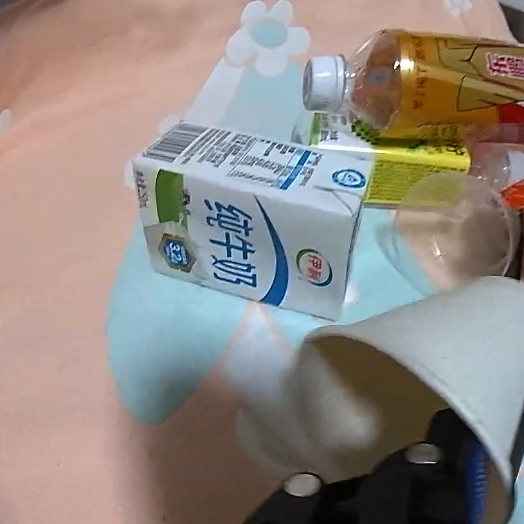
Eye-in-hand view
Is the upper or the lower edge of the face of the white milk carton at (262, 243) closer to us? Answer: The upper edge
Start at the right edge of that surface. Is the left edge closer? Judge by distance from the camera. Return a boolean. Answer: False
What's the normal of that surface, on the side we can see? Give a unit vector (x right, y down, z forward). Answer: (-0.37, 0.67, -0.65)
